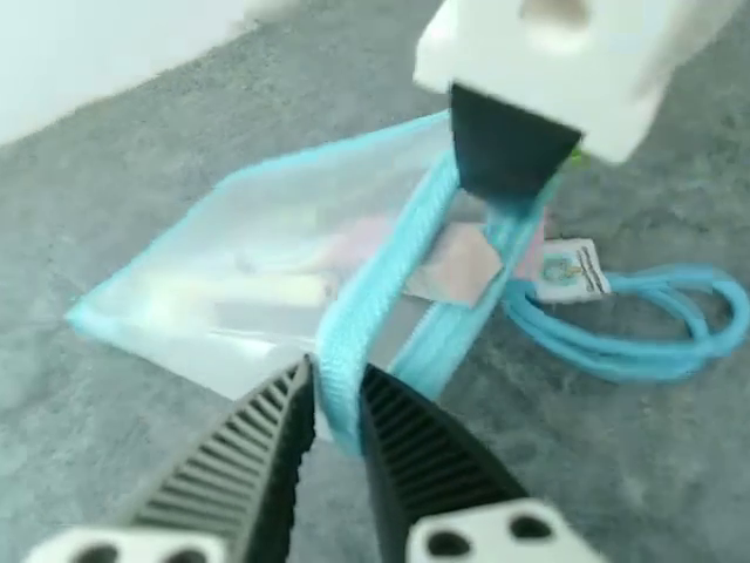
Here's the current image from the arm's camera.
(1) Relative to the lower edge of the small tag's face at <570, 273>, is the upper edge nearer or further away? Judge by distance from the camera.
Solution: Further away.
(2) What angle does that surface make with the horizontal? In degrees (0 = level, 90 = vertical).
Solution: 0°.
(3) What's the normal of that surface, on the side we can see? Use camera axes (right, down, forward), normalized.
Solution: (-0.22, -0.56, -0.80)
